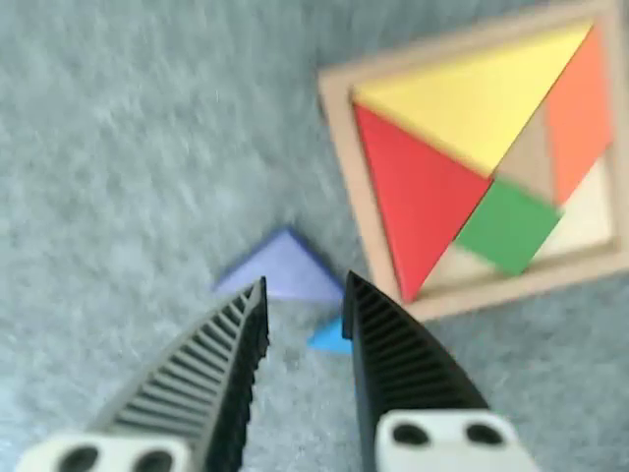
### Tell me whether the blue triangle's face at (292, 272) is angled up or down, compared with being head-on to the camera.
down

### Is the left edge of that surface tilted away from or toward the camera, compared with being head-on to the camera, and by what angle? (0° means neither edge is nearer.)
5 degrees away

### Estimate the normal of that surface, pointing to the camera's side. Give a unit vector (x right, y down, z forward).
[-0.04, 0.29, -0.96]

